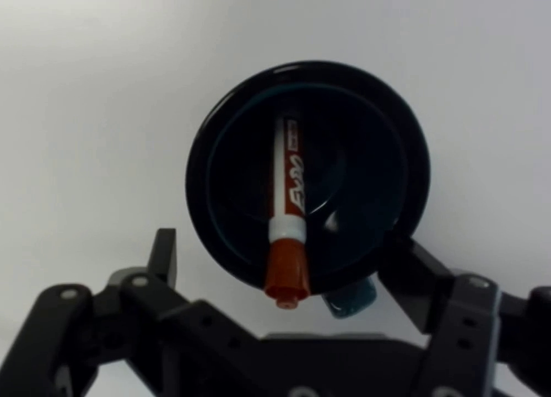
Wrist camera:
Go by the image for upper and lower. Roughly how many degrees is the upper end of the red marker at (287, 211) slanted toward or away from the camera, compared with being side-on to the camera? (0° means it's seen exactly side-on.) 33 degrees away
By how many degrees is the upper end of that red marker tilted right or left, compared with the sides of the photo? 1 degree right
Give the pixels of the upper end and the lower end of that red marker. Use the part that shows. (289, 115) and (286, 308)
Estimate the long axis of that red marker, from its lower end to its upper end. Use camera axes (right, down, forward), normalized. x=0.03, y=-0.84, z=0.55
